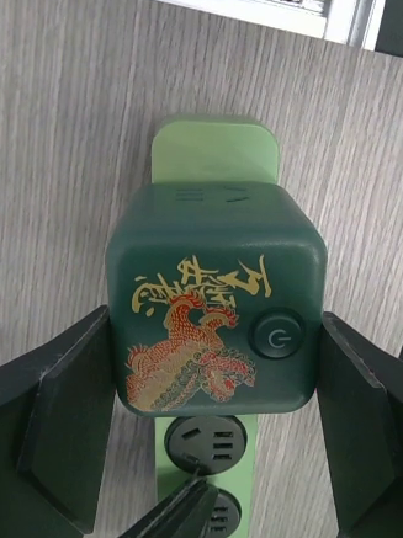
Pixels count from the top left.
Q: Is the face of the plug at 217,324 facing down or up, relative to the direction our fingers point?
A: Up
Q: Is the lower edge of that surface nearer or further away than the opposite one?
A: Further away
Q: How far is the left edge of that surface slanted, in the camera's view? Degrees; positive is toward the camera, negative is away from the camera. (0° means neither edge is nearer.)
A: 3
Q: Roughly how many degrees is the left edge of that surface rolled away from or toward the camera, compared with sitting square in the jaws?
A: Toward the camera by 4 deg
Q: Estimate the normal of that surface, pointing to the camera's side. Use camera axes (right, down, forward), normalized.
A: (0.01, 0.32, -0.95)
